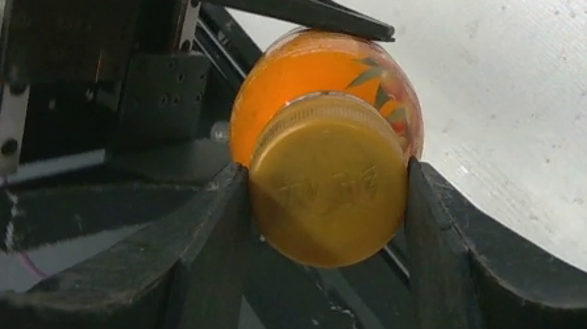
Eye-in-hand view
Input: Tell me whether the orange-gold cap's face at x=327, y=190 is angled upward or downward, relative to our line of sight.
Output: Down
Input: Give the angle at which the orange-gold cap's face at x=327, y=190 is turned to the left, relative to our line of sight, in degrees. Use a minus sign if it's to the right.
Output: 0
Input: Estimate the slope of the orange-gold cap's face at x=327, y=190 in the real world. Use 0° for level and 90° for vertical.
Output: 35°
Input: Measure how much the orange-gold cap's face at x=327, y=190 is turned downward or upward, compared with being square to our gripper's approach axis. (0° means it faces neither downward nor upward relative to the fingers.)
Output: 42° up
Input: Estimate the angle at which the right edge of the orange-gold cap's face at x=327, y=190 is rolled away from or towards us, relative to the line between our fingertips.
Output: 1° away
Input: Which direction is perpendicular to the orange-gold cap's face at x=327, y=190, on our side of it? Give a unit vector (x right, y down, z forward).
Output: (-0.06, 0.25, -0.97)
